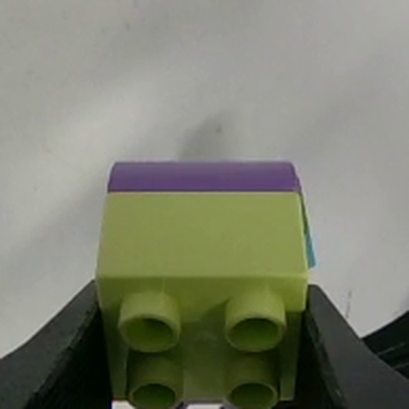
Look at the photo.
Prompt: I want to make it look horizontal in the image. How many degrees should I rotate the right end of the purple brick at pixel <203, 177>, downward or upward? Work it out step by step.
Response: Ends: right <298, 176>; left <108, 177>
Result: 0 degrees

